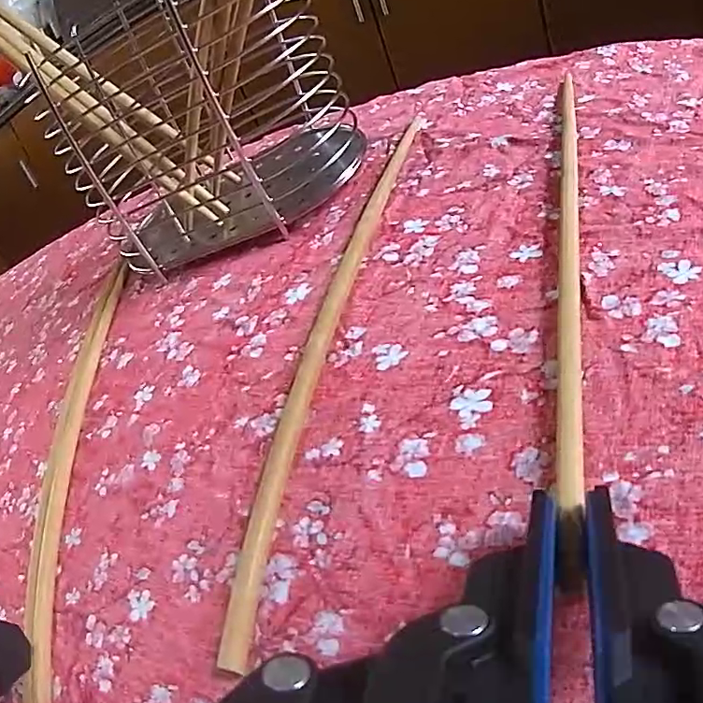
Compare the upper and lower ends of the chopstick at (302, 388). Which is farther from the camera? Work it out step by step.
Ends: lower (230, 672); upper (418, 117)
Axis, upper to lower (right, down, forward): [-0.25, 0.76, -0.60]
Result: the upper end
